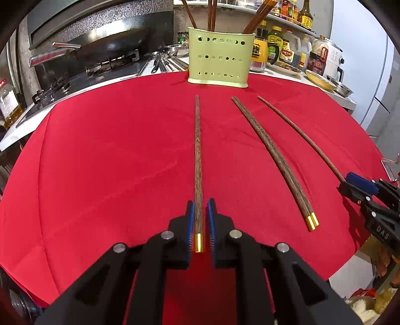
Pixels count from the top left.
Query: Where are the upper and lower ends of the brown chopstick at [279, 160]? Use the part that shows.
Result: [233, 96] and [314, 229]
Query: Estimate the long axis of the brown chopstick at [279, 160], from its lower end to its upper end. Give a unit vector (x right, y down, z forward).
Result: [-0.19, -0.75, 0.64]
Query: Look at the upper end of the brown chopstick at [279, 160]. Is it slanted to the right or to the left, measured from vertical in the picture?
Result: left
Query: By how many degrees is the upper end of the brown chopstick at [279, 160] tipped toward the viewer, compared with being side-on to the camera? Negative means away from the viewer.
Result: -37
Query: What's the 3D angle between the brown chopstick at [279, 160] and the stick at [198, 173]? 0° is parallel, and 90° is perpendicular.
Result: 10 deg
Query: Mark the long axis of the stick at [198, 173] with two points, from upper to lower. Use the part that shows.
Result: [196, 95] and [200, 252]
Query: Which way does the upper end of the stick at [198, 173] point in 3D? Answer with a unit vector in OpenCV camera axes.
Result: [-0.02, -0.75, 0.66]
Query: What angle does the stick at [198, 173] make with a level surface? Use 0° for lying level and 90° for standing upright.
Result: 1 deg
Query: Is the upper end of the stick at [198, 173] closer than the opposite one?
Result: no
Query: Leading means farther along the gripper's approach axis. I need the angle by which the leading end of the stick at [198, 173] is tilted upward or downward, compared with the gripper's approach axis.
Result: 36 deg up
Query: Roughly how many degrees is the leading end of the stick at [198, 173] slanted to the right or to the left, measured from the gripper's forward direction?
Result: 1 deg left
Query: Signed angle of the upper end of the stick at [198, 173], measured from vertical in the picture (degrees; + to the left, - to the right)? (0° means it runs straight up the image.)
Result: 1
